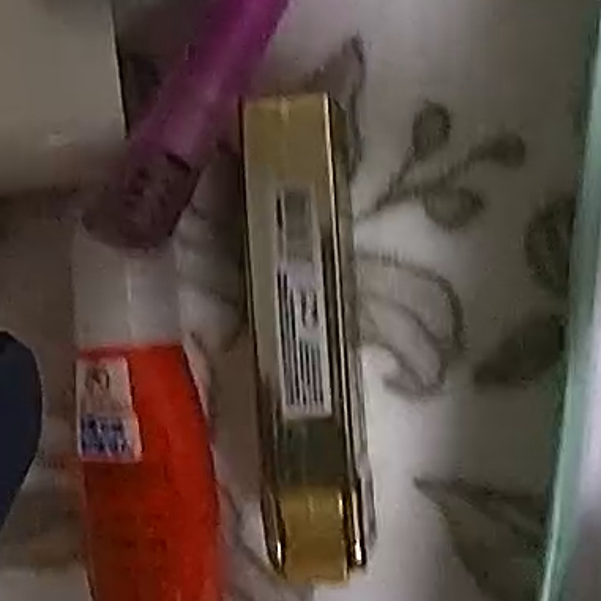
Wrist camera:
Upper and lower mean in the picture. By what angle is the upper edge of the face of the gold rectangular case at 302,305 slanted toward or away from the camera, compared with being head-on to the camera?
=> 1 deg toward
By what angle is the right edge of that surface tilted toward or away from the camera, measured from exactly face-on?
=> 10 deg toward
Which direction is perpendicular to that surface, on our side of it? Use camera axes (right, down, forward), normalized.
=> (-0.18, 0.02, -0.98)
